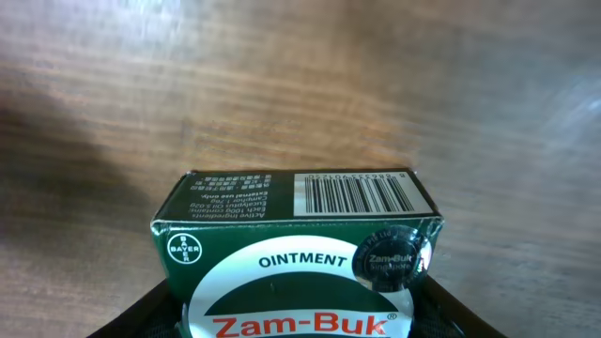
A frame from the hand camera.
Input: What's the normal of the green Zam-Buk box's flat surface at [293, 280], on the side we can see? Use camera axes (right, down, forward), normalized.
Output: [0.00, 0.39, -0.92]
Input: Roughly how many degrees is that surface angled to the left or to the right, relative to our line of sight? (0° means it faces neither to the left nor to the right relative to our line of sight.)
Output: left by 1 deg
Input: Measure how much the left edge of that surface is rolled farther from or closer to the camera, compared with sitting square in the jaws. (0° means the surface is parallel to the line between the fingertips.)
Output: 0 deg
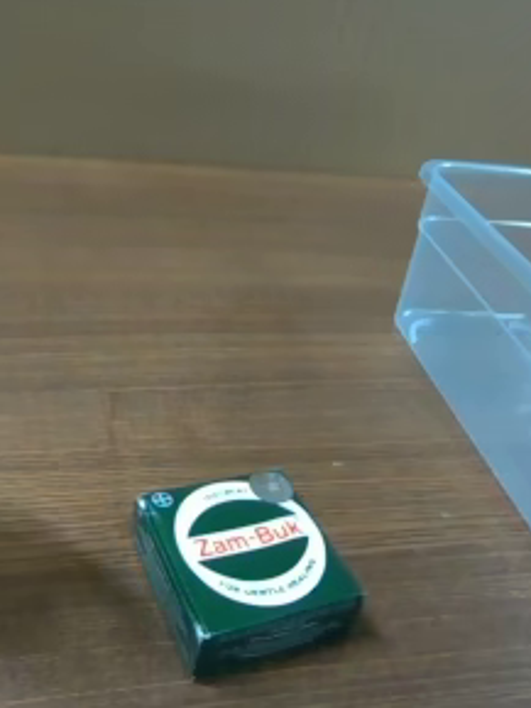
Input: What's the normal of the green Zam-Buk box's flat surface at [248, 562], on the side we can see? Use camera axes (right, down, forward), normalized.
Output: [0.22, -0.75, -0.62]
